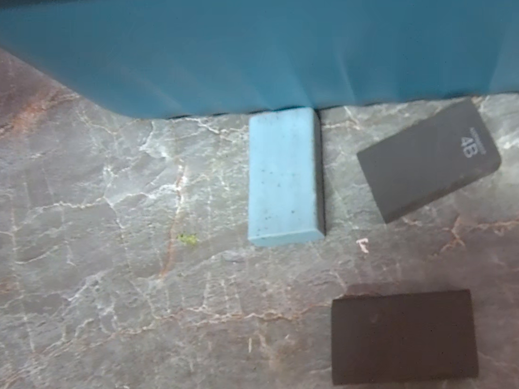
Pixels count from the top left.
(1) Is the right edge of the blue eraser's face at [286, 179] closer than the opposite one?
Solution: Yes.
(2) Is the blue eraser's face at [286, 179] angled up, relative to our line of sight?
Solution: Yes.
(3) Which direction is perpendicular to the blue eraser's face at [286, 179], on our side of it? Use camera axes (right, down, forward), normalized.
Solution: (-0.47, -0.38, -0.80)
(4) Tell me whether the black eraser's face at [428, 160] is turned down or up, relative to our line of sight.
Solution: Up.
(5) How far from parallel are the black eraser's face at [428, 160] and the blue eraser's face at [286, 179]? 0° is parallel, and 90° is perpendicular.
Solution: 2°.
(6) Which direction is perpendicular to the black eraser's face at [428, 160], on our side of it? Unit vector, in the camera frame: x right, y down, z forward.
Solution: (-0.48, -0.34, -0.81)
